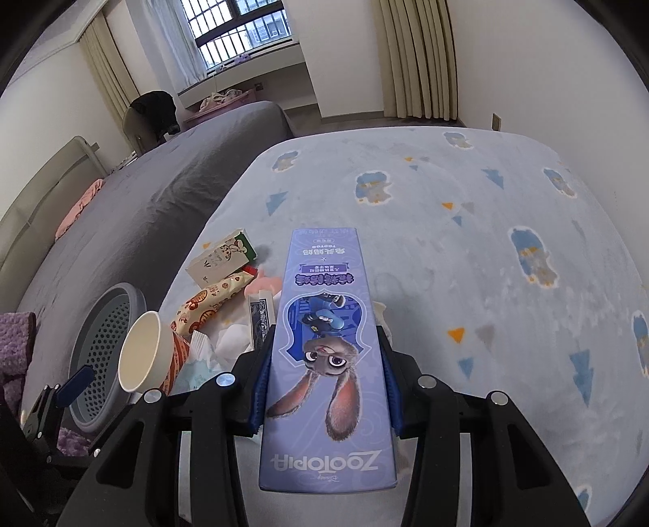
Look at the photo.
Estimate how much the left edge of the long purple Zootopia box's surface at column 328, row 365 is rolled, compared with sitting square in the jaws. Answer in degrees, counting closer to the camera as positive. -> -3
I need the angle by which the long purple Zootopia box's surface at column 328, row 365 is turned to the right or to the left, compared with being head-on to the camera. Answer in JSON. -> {"direction": "left", "degrees": 2}
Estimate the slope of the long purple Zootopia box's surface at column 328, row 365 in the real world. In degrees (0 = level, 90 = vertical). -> 16 degrees
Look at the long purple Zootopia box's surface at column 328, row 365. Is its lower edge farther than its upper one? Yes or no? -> no
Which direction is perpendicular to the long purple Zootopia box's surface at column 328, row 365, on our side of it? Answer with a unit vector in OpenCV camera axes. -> x=-0.05, y=-0.79, z=-0.62
